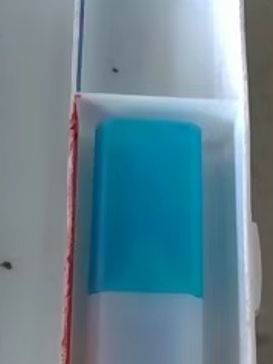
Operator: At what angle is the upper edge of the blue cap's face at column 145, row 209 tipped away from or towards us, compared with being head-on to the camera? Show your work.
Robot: Normal (right, down, forward): [0.00, -0.48, -0.88]
Result: away by 26°
